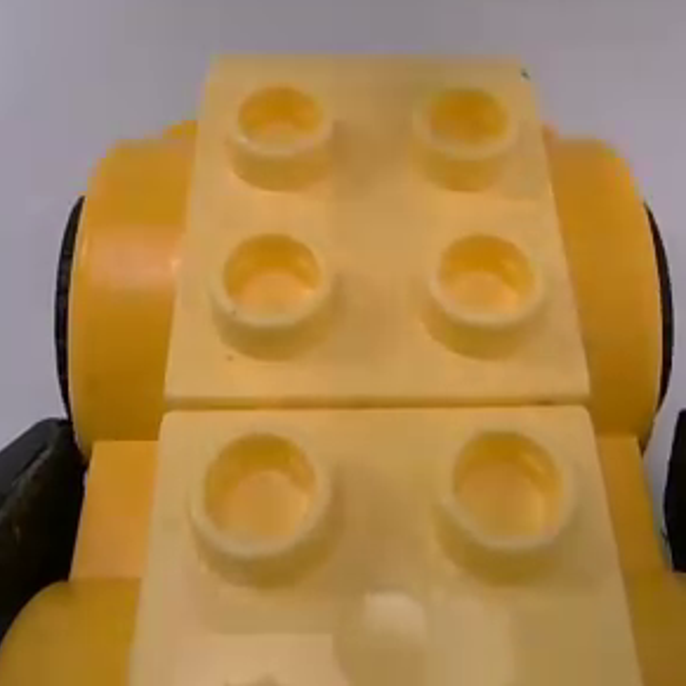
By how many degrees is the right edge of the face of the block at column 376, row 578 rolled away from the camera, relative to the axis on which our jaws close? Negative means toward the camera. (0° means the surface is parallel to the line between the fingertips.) 1
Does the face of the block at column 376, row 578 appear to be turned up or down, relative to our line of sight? up
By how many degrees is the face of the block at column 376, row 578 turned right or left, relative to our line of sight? 0°
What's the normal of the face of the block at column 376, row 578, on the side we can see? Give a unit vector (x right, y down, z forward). x=-0.02, y=-0.52, z=-0.85
